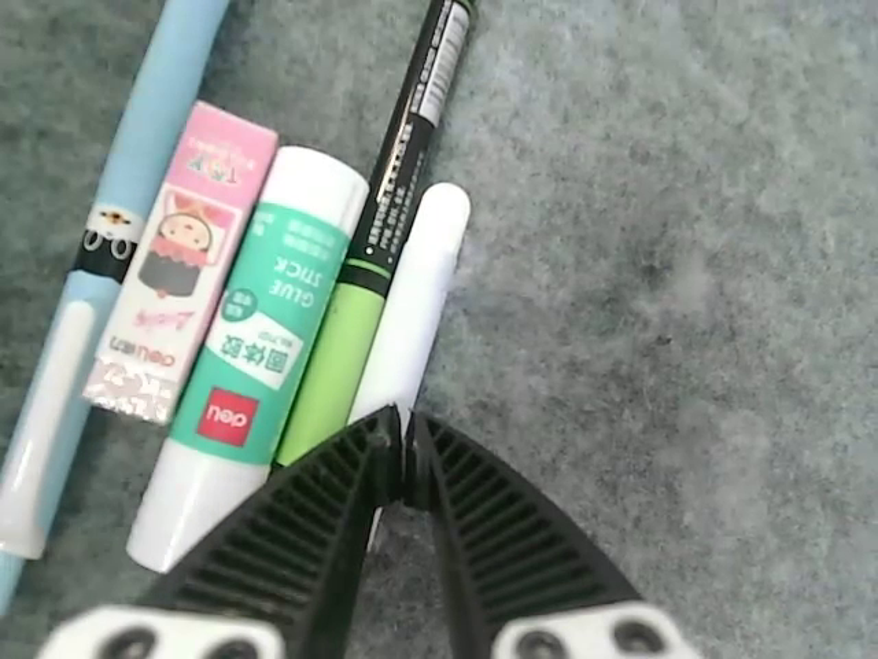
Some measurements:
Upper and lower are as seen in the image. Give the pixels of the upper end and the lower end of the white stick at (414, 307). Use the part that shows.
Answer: (452, 184) and (376, 430)
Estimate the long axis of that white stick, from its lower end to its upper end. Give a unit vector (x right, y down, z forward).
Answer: x=0.29, y=-0.95, z=0.08
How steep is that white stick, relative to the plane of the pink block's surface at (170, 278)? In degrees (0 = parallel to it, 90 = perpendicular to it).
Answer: 0°
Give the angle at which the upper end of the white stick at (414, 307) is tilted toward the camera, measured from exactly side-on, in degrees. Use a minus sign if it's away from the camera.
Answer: -6
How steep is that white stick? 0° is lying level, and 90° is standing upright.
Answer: 3°
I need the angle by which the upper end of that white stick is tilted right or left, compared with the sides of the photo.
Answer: 17° right
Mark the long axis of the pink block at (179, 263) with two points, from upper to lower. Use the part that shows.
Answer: (233, 114) and (124, 415)
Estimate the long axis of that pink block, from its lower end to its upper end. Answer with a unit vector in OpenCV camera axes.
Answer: x=0.30, y=-0.95, z=0.09
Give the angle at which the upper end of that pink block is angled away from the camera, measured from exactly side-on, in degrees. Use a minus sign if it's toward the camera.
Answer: 4
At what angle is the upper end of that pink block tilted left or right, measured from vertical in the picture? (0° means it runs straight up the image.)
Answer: 20° right
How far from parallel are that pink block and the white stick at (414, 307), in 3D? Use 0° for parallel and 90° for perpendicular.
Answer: 1°
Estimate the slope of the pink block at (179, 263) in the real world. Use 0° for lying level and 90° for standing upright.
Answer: 3°
